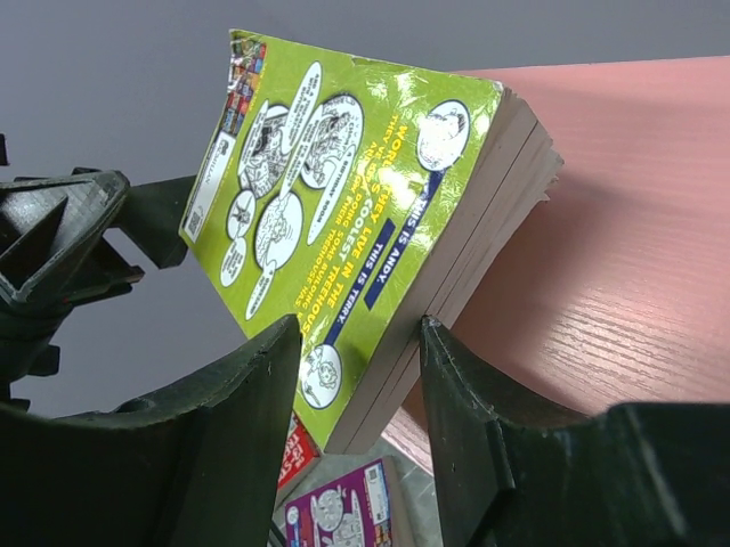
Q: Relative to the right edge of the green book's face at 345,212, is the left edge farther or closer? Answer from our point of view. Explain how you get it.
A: Normal (right, down, forward): x=-0.72, y=-0.17, z=-0.67
Result: Farther
